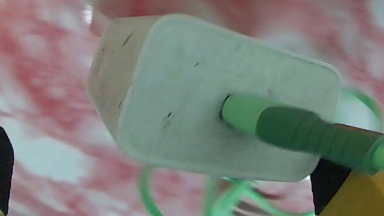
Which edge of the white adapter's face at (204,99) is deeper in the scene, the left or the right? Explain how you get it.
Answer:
Normal (right, down, forward): (0.33, 0.32, -0.89)
Result: right
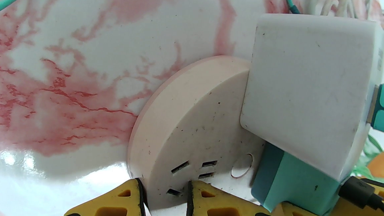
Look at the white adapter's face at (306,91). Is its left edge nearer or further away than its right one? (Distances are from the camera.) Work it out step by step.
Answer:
Normal (right, down, forward): (-0.82, 0.11, -0.56)
Result: further away
